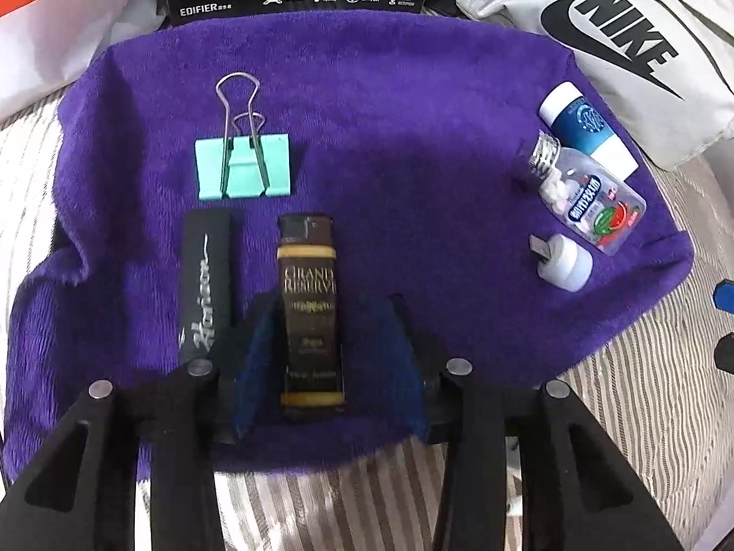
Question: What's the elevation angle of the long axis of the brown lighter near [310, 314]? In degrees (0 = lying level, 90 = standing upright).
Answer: 0 deg

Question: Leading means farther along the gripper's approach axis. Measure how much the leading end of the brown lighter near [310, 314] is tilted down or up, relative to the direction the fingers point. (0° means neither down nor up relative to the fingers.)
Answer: up by 47 deg

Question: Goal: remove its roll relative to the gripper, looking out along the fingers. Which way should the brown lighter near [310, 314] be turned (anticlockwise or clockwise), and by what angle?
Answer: turn it clockwise by 6 deg

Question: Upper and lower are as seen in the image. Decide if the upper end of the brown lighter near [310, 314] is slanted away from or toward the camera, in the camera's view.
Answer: away from the camera

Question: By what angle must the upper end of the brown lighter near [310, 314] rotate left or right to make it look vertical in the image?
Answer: turn it right by 4 deg

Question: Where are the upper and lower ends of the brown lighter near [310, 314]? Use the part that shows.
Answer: [304, 213] and [317, 414]

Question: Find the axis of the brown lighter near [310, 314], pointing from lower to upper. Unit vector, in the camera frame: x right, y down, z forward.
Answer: x=-0.12, y=-0.95, z=0.29

